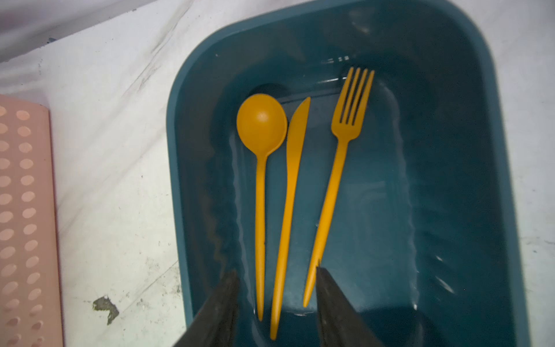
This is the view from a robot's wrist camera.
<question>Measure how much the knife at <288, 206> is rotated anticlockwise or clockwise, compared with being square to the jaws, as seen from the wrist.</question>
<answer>clockwise by 8 degrees</answer>
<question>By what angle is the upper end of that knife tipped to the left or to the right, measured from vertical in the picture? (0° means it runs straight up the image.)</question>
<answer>to the right by 7 degrees</answer>
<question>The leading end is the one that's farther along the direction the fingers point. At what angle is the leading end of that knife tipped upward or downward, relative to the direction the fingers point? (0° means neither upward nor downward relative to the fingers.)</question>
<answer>upward by 64 degrees</answer>
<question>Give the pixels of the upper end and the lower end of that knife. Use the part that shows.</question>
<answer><301, 96> and <273, 340></answer>
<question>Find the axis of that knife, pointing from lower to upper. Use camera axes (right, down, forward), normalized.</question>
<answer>(0.12, -0.99, -0.03)</answer>
